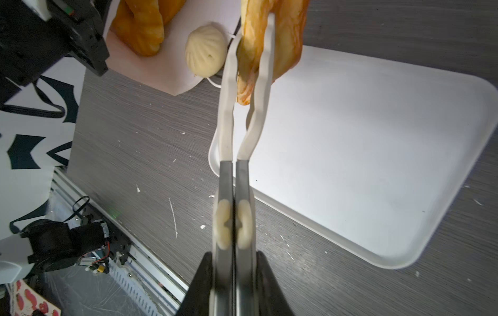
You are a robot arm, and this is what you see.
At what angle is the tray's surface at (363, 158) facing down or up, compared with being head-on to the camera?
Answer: 0 degrees
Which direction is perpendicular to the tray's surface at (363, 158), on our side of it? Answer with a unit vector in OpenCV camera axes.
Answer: (-0.34, -0.01, -0.94)
